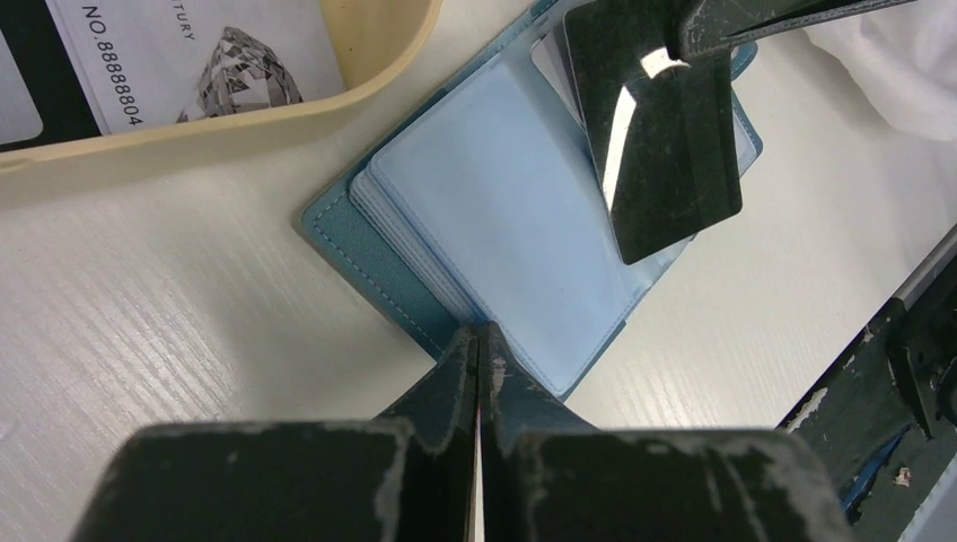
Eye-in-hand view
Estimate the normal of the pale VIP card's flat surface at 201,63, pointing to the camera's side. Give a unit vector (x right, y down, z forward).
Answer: [0.51, 0.00, -0.86]
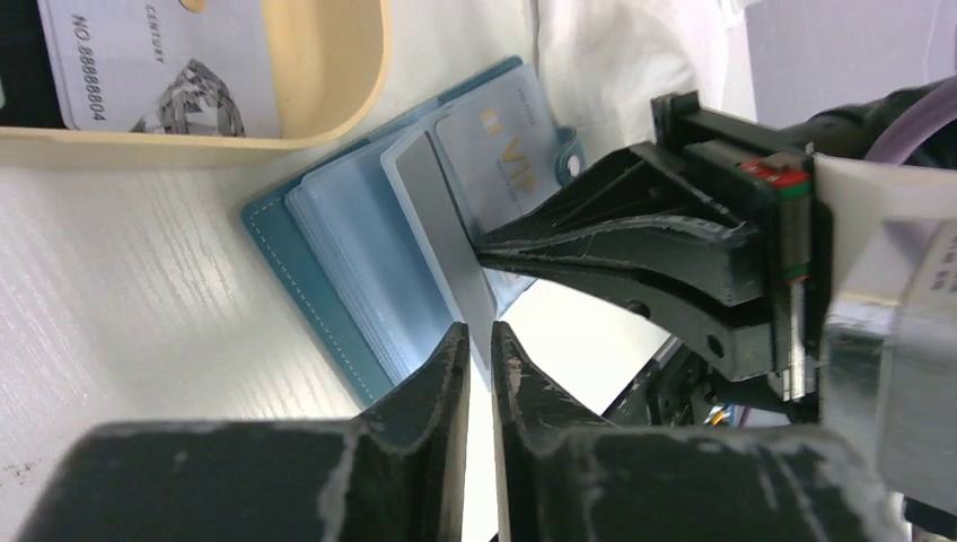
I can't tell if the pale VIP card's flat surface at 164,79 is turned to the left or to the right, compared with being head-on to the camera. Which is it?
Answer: To the right
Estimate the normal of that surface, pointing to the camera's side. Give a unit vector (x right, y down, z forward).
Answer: [0.77, -0.01, -0.64]
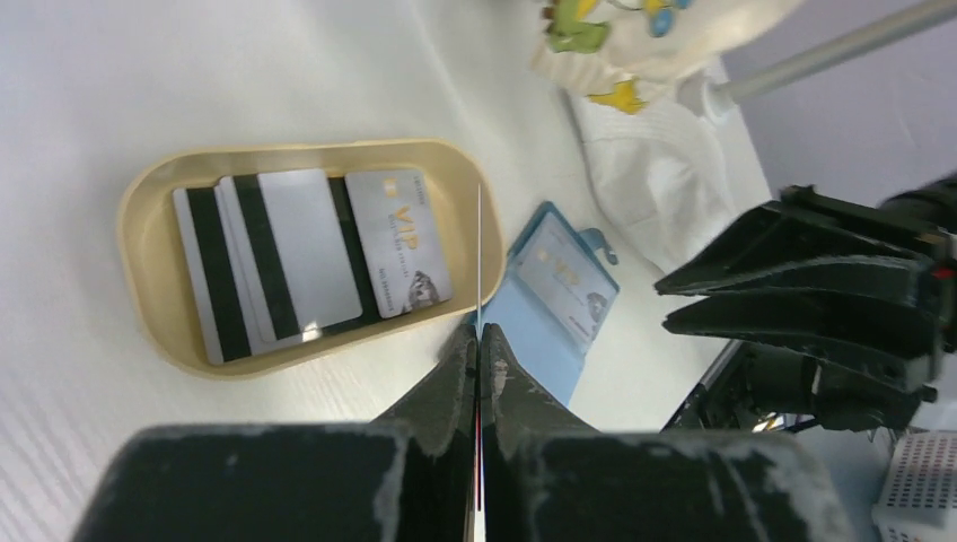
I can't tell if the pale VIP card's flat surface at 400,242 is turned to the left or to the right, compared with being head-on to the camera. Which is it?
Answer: To the right
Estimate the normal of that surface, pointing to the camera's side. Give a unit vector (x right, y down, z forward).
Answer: [0.67, -0.17, -0.72]
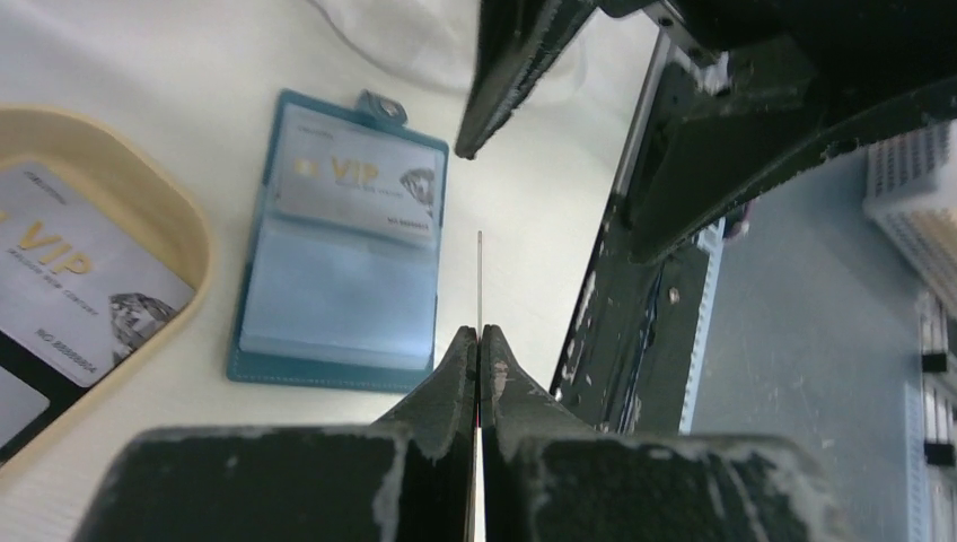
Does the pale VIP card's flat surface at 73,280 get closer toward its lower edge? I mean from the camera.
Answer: Yes
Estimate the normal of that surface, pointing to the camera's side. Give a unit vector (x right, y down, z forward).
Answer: [0.55, -0.30, -0.78]
